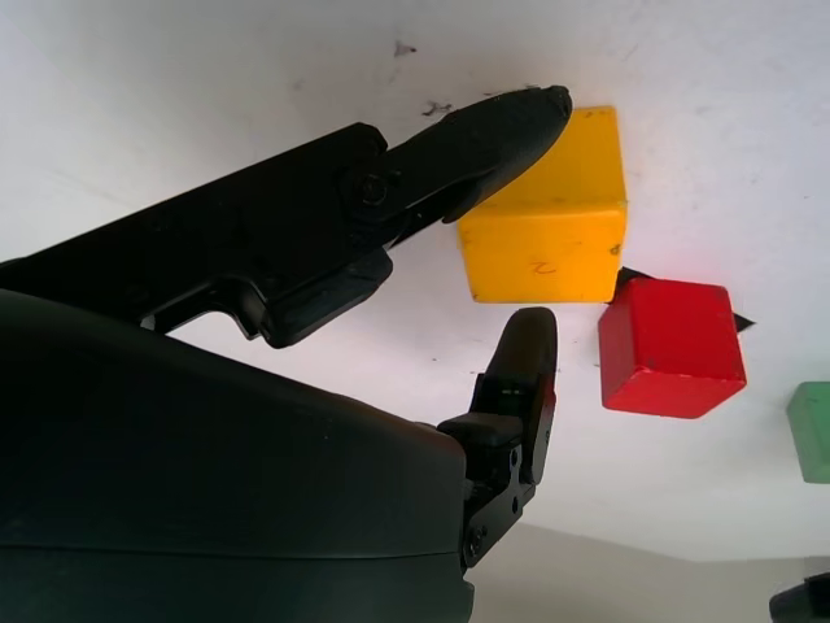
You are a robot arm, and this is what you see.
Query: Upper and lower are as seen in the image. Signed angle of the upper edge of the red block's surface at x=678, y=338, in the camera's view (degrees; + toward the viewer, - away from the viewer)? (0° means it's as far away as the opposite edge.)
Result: -29
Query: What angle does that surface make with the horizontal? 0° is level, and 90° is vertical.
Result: 88 degrees
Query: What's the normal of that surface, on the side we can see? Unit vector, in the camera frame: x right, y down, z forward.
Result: x=0.00, y=-0.49, z=-0.87
